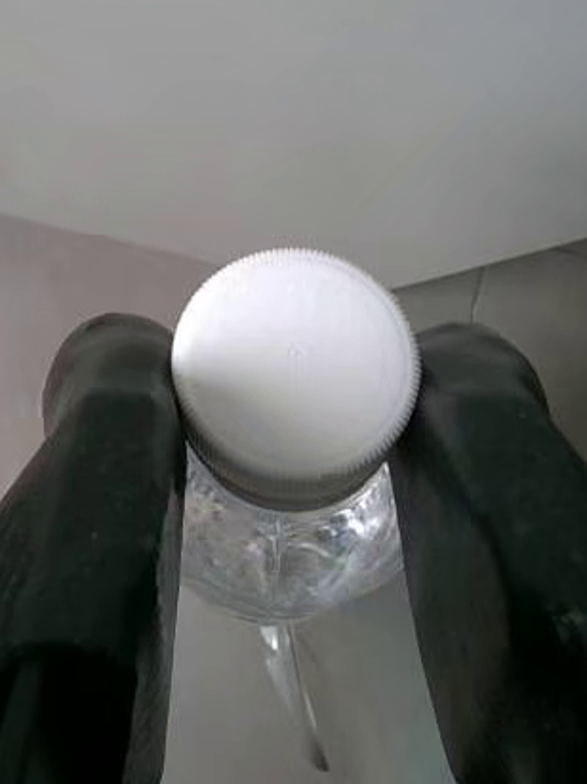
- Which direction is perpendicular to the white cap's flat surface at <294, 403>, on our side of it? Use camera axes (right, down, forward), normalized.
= (0.01, 0.10, -0.99)
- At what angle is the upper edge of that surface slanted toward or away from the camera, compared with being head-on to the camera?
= toward by 7°
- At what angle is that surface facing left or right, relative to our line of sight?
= right by 1°
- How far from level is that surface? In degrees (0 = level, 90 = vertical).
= 6°
